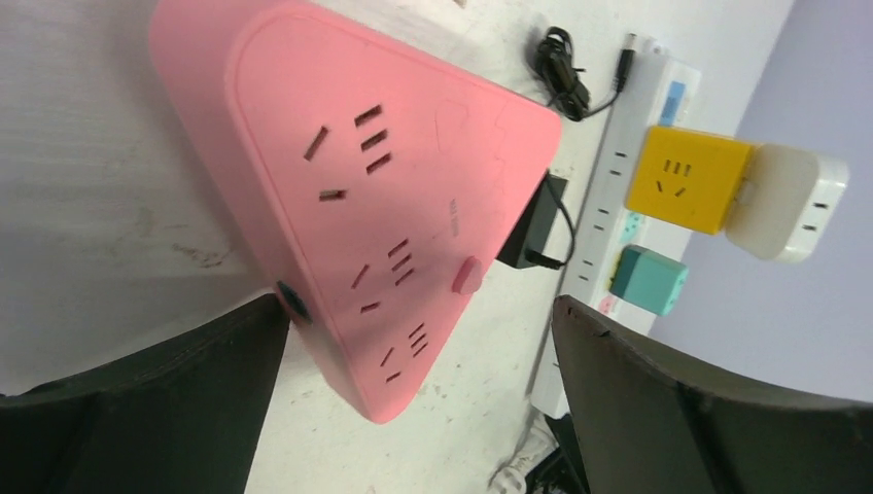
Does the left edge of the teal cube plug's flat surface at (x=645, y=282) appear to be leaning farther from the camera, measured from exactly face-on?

Yes

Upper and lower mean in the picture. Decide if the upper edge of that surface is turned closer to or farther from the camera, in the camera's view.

Closer to the camera

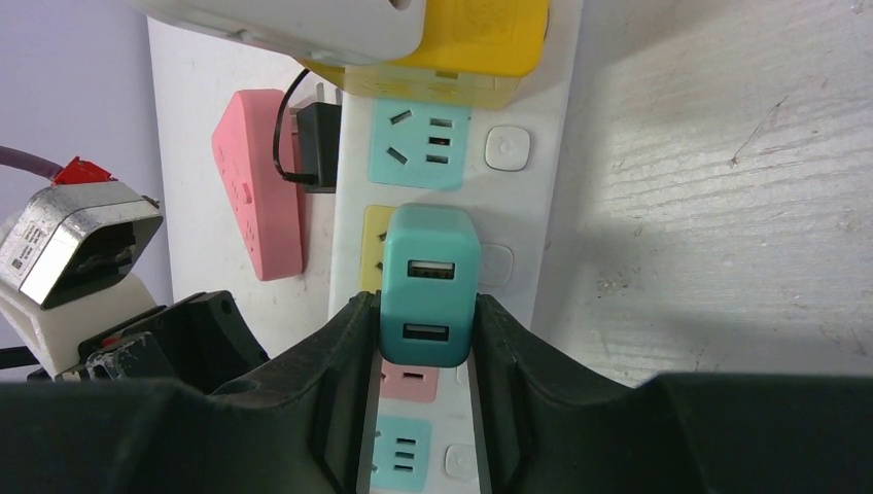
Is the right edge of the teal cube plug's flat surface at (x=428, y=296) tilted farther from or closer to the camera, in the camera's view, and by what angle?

Closer to the camera by 2°

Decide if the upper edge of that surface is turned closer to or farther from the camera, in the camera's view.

Closer to the camera

